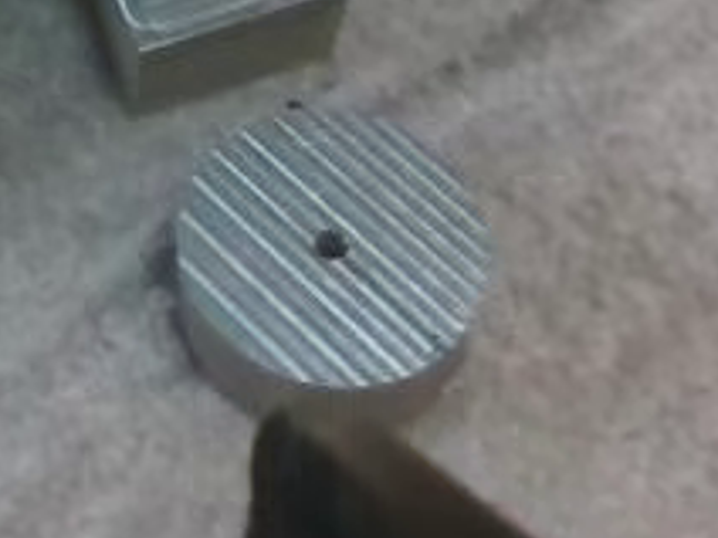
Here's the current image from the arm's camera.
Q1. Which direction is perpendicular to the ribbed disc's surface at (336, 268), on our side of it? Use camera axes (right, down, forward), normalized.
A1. (0.07, -0.31, -0.95)

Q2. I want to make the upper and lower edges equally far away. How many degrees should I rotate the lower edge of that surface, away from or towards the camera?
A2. Turn it away from the camera by 18 degrees.

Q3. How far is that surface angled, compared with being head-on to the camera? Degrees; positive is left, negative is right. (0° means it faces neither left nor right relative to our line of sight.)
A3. -4

